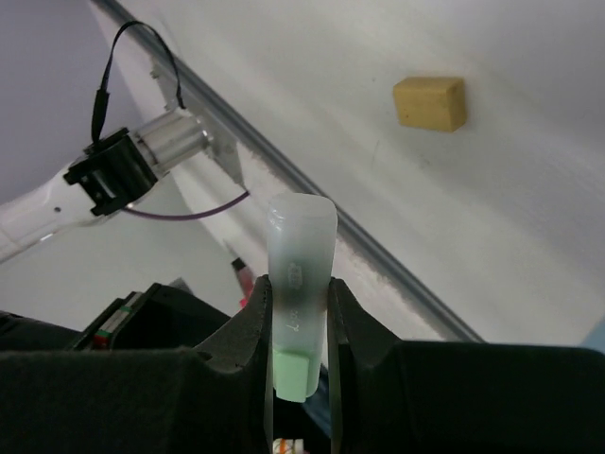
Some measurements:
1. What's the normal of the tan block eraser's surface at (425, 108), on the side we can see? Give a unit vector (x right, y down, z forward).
(-0.74, 0.55, -0.37)
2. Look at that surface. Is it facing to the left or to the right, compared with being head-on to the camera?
left
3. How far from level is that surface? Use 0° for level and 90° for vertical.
3 degrees
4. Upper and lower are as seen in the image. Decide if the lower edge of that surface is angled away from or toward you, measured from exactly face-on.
away
